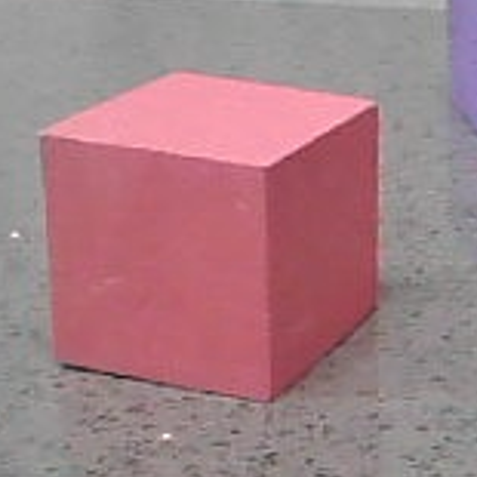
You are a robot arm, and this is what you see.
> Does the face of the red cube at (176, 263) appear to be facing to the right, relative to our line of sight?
No.
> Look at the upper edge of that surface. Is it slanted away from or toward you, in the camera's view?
Toward.
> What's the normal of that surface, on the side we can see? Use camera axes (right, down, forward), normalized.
[-0.50, 0.33, -0.80]
